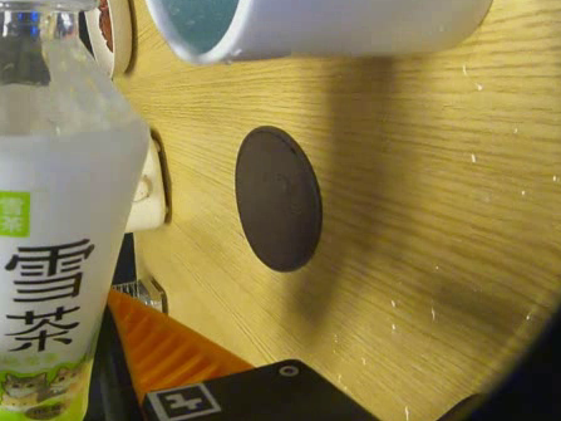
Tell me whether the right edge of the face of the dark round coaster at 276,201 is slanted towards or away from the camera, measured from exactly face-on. Towards the camera.
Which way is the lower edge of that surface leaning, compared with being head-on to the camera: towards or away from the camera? Away from the camera.
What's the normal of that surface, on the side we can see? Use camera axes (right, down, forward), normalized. (-0.82, 0.21, -0.53)
